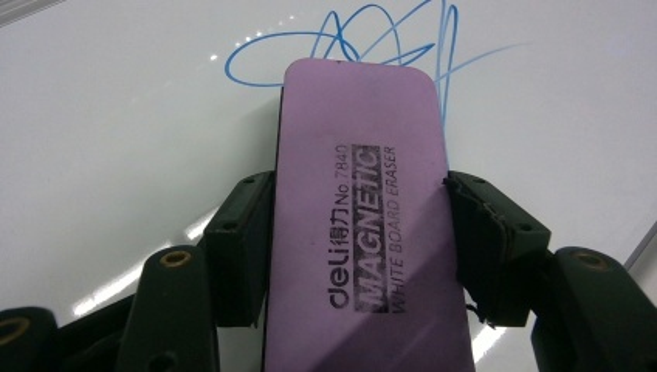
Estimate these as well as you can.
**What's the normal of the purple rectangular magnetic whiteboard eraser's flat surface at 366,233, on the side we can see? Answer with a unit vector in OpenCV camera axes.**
(0.10, -0.36, -0.93)

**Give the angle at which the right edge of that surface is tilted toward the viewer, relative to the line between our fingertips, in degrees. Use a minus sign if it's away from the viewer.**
-6

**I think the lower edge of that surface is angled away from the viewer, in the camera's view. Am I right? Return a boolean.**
False

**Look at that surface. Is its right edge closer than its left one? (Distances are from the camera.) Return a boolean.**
False

